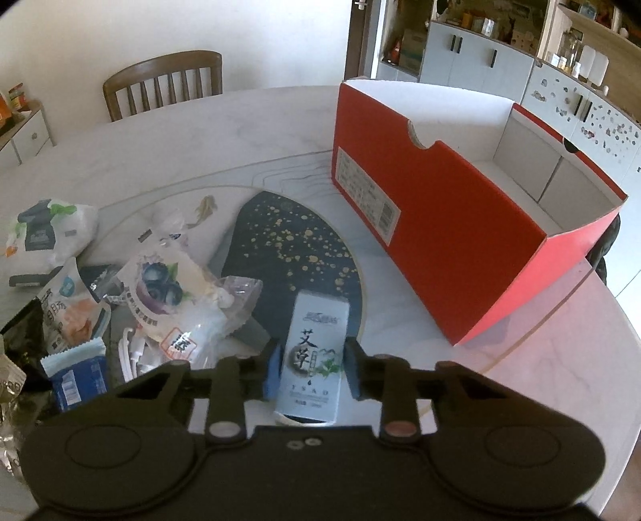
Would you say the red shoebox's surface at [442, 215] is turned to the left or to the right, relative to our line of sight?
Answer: left
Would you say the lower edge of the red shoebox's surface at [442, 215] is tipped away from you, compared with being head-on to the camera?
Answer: yes
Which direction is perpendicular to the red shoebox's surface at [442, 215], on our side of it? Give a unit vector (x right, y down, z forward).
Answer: (-0.91, 0.25, -0.33)
